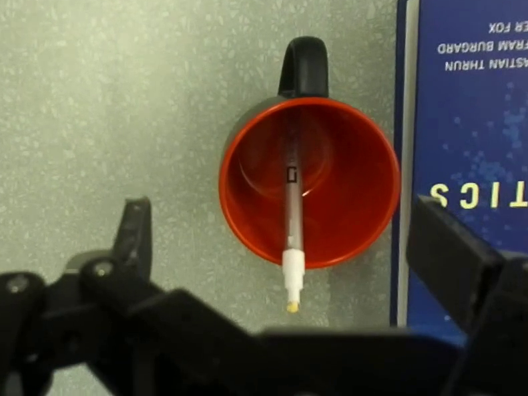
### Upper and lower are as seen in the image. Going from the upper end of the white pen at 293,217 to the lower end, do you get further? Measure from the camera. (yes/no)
no

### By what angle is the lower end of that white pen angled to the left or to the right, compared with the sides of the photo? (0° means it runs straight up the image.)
to the right by 1 degree

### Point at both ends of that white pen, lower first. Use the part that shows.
294,312 and 292,125

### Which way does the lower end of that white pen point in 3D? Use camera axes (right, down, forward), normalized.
(-0.03, 0.85, -0.52)

